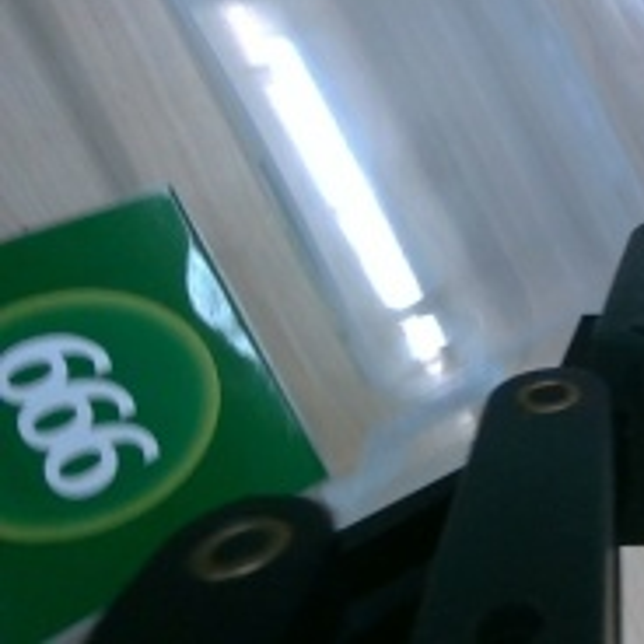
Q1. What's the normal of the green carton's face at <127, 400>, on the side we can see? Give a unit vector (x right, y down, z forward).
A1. x=-0.01, y=-0.11, z=-0.99

